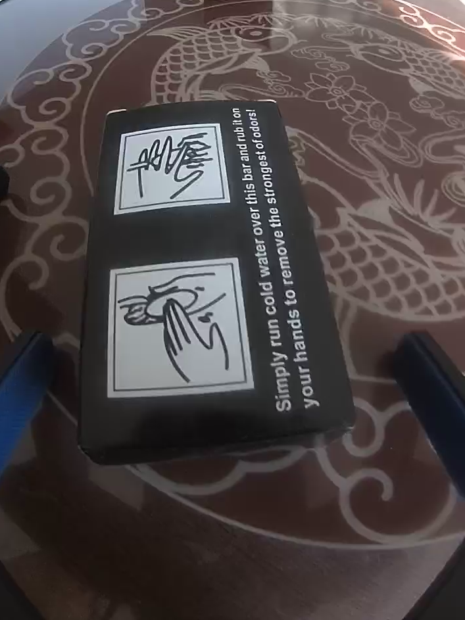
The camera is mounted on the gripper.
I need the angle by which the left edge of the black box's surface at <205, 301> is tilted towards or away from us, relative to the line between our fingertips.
0°.
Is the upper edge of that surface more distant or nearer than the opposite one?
More distant.
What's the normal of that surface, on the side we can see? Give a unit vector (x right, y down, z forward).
(0.02, -0.37, -0.93)
